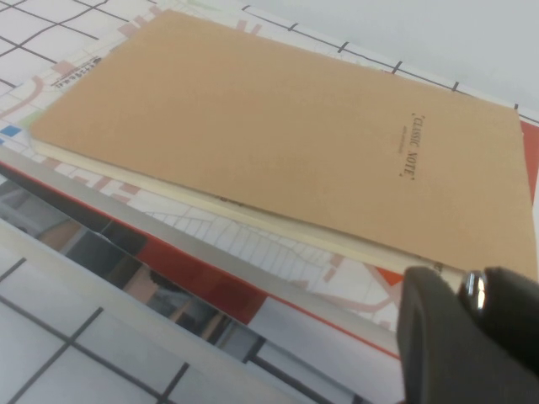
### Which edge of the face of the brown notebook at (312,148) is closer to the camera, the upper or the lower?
the lower edge

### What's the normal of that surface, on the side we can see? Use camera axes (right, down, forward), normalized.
[0.13, -0.72, -0.69]

